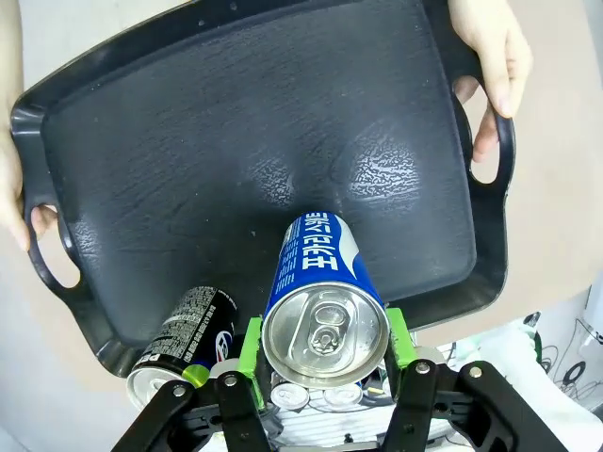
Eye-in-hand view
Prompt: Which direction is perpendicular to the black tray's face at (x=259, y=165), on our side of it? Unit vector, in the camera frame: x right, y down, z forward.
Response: (-0.01, 0.29, -0.96)

